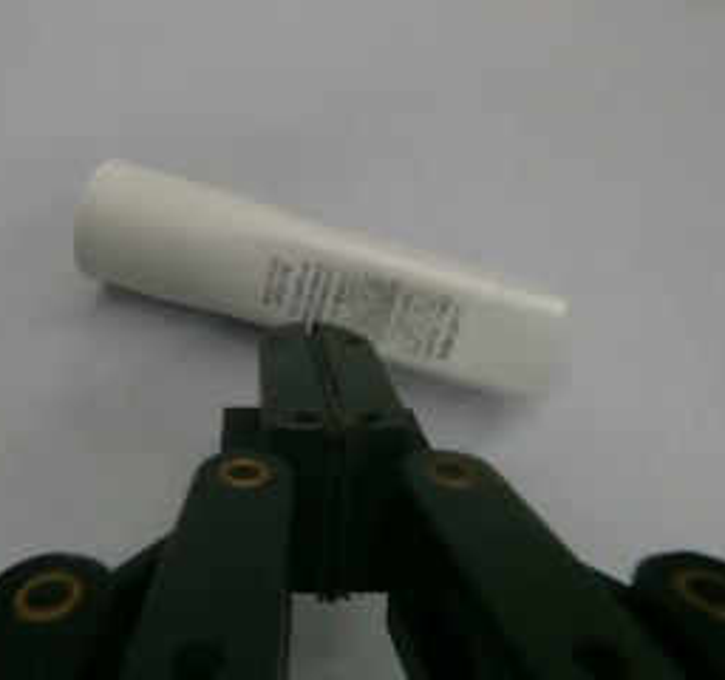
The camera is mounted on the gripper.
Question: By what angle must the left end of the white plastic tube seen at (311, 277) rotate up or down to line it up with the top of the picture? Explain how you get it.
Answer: Ends: left (81, 210); right (554, 349)
Result: turn it 16° down

